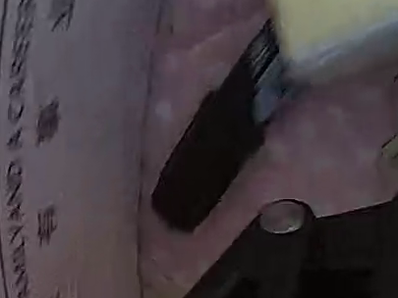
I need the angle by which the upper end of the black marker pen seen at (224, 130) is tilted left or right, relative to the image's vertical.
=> 31 degrees right.
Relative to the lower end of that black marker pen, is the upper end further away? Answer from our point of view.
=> No.
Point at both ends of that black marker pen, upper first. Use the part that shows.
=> (286, 34) and (170, 228)
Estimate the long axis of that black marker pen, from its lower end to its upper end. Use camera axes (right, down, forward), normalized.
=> [0.46, -0.69, -0.56]
